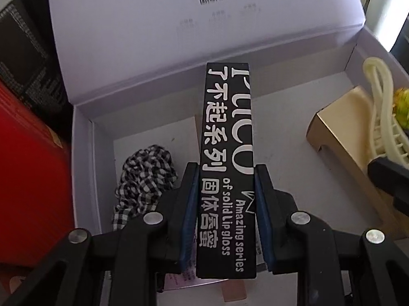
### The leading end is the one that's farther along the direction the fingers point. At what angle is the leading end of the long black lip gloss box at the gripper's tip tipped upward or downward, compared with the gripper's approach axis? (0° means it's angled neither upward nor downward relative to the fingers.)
40 deg upward

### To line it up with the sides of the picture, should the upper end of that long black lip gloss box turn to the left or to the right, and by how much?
0 deg

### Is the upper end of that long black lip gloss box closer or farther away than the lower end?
farther away

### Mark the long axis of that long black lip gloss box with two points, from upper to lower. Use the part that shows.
column 226, row 62 and column 225, row 279

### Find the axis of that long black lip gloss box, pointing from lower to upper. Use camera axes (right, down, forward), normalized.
x=0.05, y=-0.92, z=0.40

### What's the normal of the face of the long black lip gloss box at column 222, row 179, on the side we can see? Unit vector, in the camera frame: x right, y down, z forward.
x=-0.07, y=-0.40, z=-0.92

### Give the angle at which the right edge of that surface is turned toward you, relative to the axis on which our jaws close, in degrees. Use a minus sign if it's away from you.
1

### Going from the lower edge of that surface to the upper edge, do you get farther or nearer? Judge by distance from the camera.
farther

